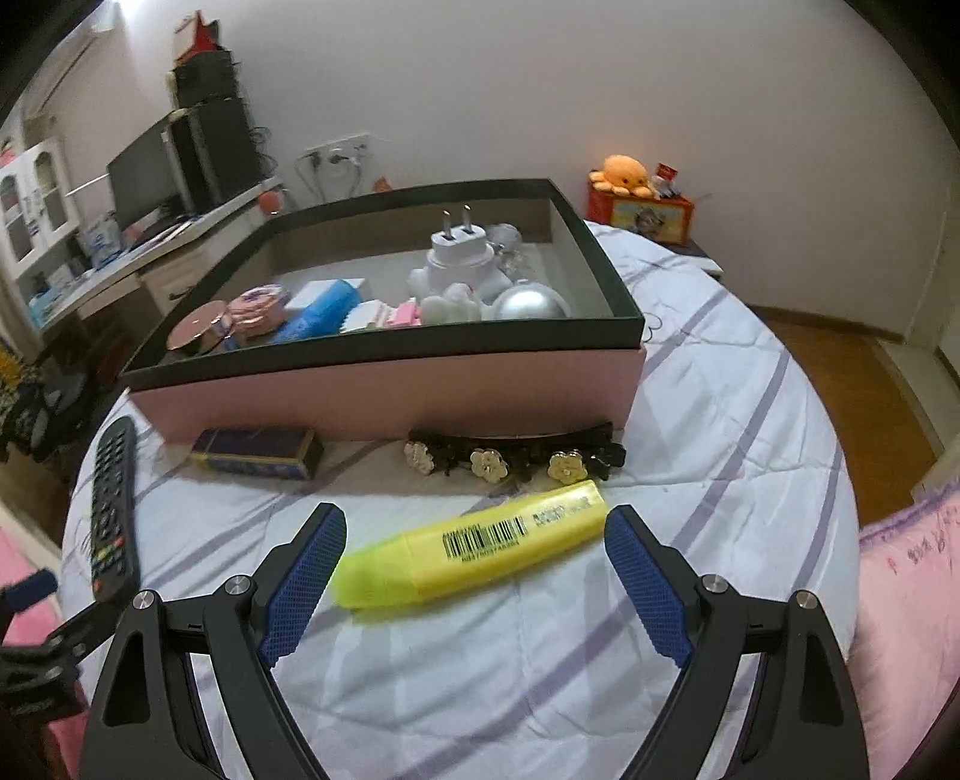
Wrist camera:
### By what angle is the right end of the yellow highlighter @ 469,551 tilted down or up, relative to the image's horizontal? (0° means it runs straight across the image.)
18 degrees up.

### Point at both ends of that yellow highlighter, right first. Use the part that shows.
604,499 and 331,589

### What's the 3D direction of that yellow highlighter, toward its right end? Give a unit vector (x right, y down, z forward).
x=0.94, y=-0.28, z=0.19

